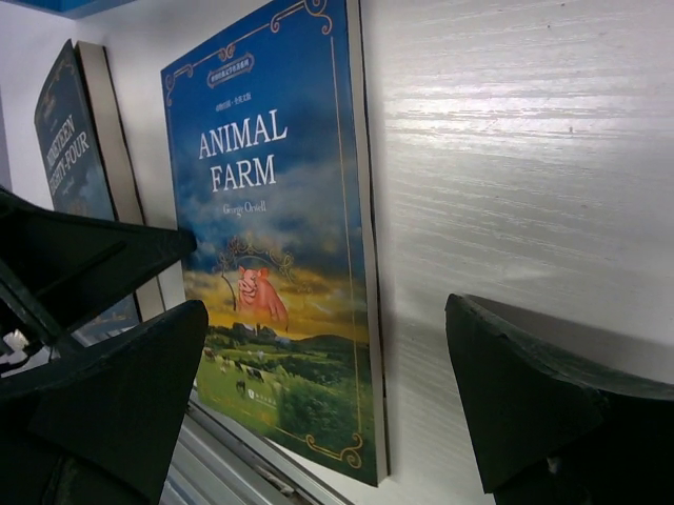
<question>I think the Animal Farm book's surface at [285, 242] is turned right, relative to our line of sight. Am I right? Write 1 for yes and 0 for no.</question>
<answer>0</answer>
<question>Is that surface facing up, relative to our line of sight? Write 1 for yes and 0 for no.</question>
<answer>0</answer>
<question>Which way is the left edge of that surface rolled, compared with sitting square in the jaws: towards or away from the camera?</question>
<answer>away from the camera</answer>
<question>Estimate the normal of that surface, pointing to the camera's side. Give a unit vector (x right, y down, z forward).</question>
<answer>[-0.64, 0.15, -0.76]</answer>
